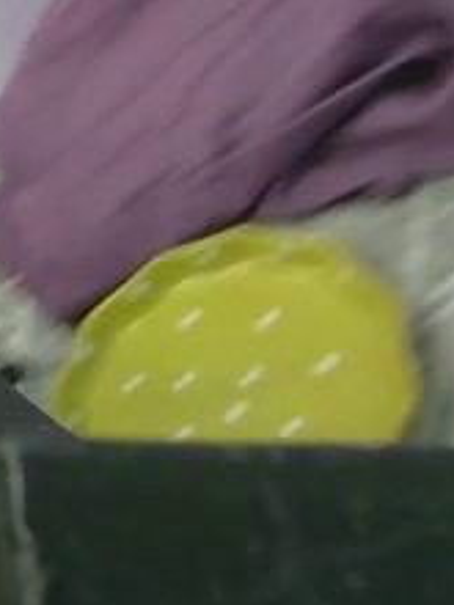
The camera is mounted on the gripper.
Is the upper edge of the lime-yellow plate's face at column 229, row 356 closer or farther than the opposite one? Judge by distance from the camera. Farther
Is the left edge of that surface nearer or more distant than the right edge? More distant
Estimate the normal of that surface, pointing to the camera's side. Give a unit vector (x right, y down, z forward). x=-0.52, y=-0.48, z=-0.71
